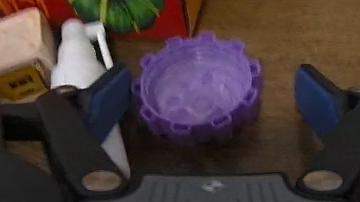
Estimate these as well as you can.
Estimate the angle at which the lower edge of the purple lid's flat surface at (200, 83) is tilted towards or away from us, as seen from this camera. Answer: Towards by 38 deg.
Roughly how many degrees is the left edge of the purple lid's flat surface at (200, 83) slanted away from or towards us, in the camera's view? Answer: Away by 12 deg.
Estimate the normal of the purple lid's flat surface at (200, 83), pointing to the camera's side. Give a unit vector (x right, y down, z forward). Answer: x=-0.20, y=-0.57, z=-0.80
